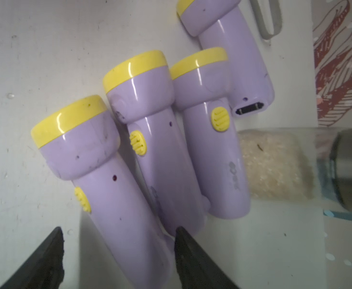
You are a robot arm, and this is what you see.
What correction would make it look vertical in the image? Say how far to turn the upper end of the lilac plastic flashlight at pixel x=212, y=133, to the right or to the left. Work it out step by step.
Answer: Ends: upper x=194, y=53; lower x=230, y=218
Result: Turn it 12° right
